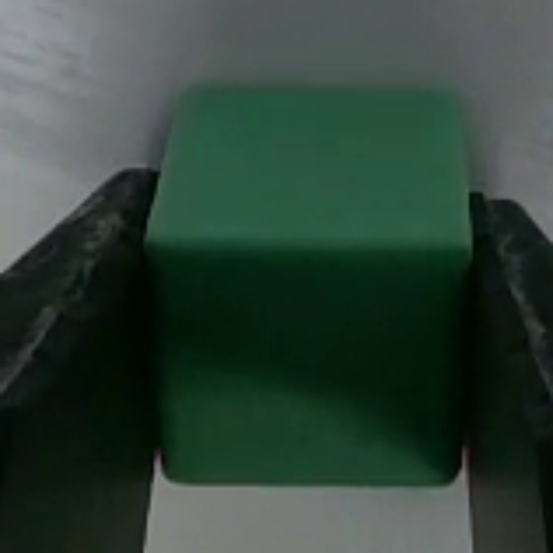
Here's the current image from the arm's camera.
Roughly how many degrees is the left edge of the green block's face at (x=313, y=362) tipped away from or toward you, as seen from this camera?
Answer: 3° away from me
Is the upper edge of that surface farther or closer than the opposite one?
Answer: closer
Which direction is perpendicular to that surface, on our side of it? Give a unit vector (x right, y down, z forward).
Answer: (-0.06, 0.53, -0.85)
